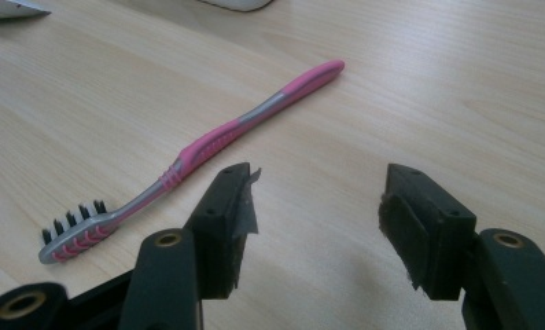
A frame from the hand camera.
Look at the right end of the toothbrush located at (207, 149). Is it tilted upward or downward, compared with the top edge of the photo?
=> up
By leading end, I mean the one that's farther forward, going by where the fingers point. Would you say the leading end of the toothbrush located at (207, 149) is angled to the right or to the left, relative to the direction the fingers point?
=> right
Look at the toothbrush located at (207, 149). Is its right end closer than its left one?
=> nope
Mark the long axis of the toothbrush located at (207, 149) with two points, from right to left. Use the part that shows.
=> (340, 58) and (42, 262)
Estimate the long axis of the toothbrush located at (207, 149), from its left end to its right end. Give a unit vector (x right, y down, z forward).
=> [0.76, -0.58, 0.28]
